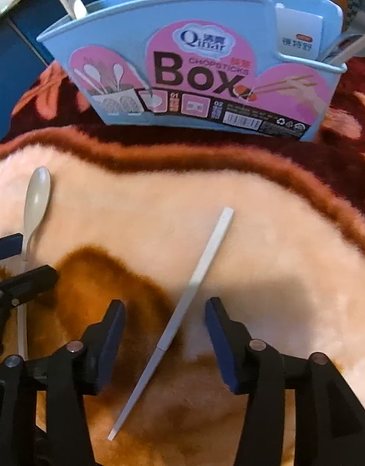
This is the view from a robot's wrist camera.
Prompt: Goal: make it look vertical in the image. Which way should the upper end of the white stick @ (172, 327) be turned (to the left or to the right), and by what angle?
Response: turn it left by 28°

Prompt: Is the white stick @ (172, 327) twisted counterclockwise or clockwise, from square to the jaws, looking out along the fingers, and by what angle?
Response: CW by 26°

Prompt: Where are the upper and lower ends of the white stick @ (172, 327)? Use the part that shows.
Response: (228, 207) and (108, 439)

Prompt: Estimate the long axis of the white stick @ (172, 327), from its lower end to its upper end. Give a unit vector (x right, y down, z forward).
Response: x=0.42, y=-0.89, z=0.15

